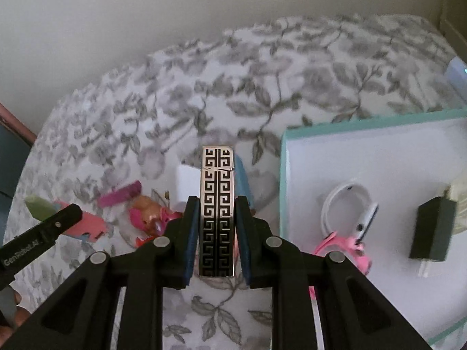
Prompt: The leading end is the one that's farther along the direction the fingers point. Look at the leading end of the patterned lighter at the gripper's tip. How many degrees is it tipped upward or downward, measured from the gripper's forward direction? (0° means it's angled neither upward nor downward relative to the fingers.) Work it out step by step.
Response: Ends: upper (x=217, y=146); lower (x=218, y=277)
Axis, lower to upper (right, down, forward): (-0.03, -0.98, 0.22)
Fingers: (-0.09, -0.38, 0.92)
Result: Up by 55°

